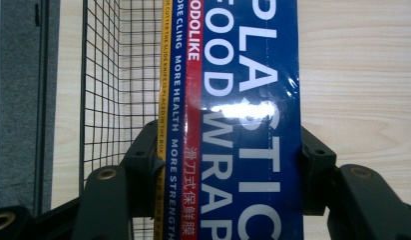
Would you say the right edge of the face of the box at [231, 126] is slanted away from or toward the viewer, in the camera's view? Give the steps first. Normal (right, down, forward): [0.13, -0.12, -0.98]
Result: away from the viewer
